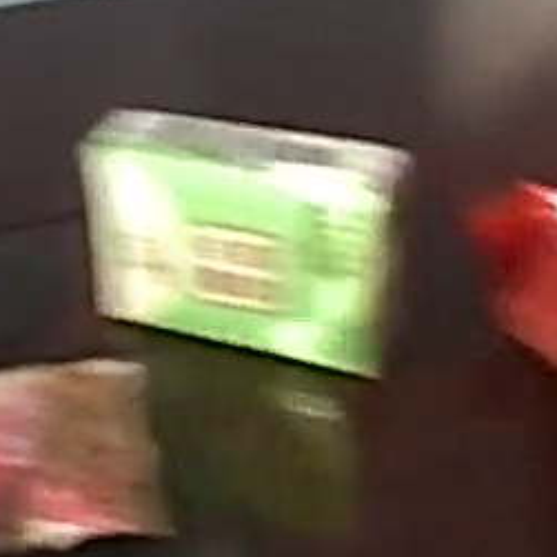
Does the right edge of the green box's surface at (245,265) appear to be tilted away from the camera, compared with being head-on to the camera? No.
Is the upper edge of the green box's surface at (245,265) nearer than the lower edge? Yes.
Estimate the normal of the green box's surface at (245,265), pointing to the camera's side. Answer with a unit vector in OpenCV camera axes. (-0.34, 0.48, -0.81)
